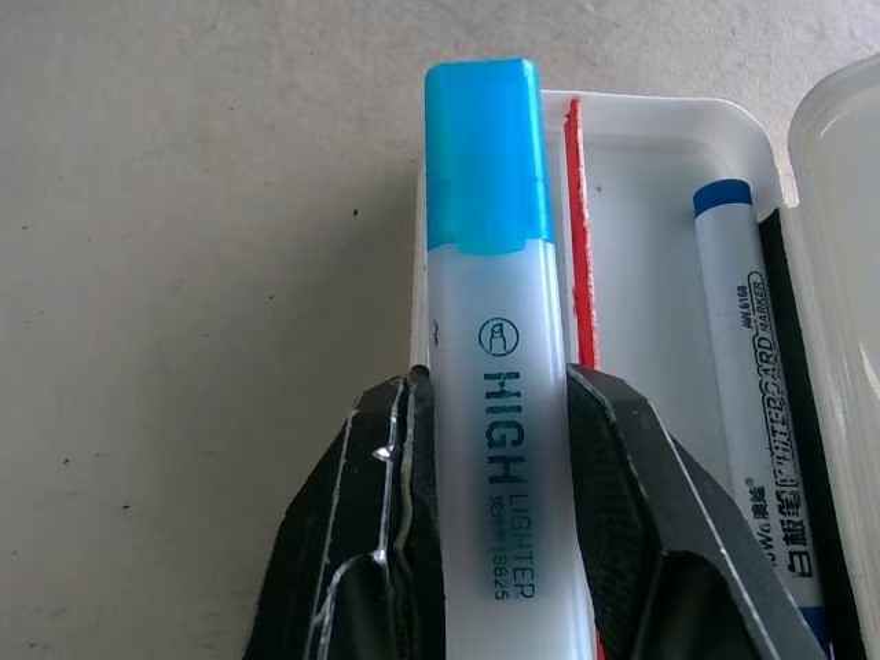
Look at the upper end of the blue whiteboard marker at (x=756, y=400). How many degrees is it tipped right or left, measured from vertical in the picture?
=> 11° left.
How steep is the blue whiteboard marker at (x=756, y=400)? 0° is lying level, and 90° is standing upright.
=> 0°.
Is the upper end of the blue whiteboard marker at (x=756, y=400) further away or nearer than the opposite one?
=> Further away.
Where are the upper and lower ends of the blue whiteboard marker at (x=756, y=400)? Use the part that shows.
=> (x=713, y=181) and (x=805, y=656)
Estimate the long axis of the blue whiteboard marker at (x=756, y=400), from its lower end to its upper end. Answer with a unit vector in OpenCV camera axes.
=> [-0.01, -0.95, 0.31]
